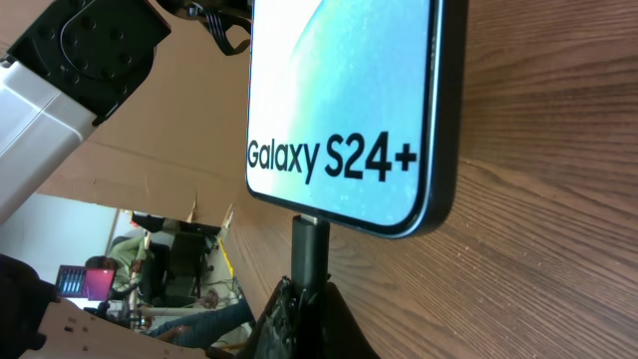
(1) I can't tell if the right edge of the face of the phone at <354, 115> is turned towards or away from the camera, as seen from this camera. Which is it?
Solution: Towards
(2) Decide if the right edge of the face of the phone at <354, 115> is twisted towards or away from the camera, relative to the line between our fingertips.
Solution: Towards
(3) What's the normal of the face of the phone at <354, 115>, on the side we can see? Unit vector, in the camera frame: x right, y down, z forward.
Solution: [-0.78, -0.01, -0.63]
